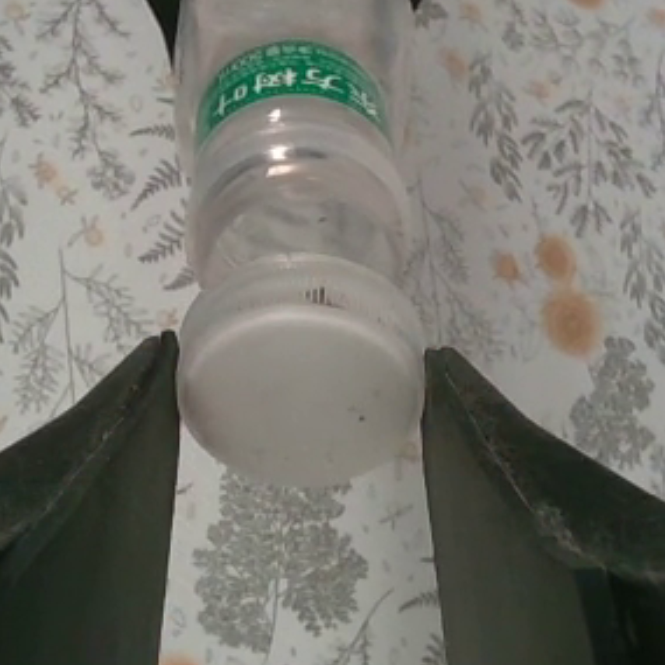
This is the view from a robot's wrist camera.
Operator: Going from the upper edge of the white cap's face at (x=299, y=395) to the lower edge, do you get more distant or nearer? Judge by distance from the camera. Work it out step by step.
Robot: Normal (right, down, forward): (0.00, 0.53, -0.85)
Result: More distant.
